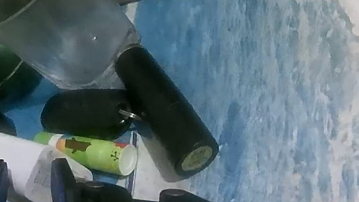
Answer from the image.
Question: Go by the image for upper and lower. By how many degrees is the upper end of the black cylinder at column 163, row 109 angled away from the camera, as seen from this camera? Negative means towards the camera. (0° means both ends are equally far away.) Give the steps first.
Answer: Ends: upper column 124, row 50; lower column 200, row 170
Axis, lower to upper (right, down, forward): [-0.46, -0.65, 0.60]
Result: 39

